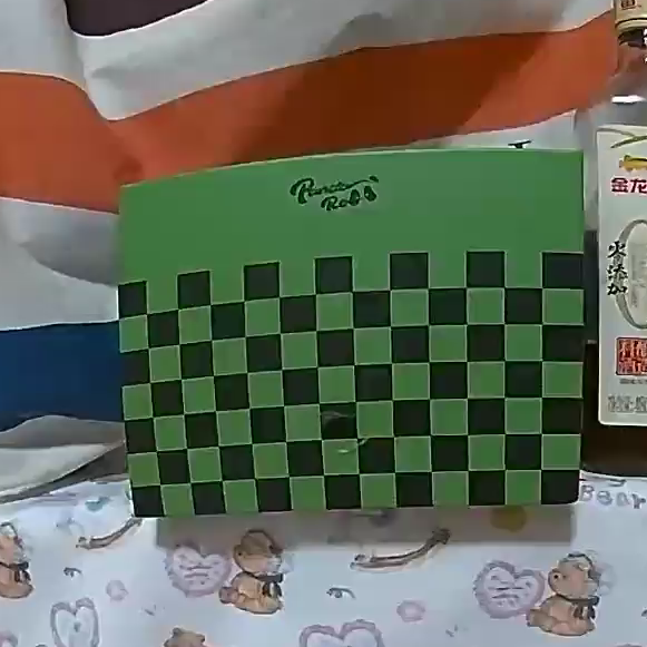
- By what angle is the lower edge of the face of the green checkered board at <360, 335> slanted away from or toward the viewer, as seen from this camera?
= 0°
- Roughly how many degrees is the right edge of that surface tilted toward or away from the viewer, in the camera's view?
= 8° toward
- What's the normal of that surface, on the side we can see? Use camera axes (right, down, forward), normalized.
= (-0.18, -0.02, -0.98)
